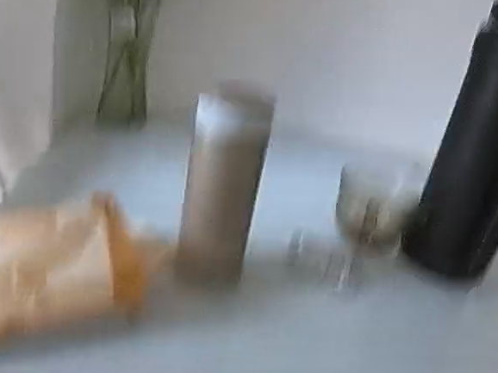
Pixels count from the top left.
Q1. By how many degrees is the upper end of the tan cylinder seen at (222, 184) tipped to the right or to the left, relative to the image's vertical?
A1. To the right by 11°

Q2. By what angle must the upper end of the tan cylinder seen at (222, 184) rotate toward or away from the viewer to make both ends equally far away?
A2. Turn it away from the viewer by 26°

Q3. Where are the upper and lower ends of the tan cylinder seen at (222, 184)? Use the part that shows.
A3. (241, 87) and (205, 283)

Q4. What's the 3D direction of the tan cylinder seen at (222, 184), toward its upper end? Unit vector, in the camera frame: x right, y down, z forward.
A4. x=0.18, y=-0.89, z=-0.41

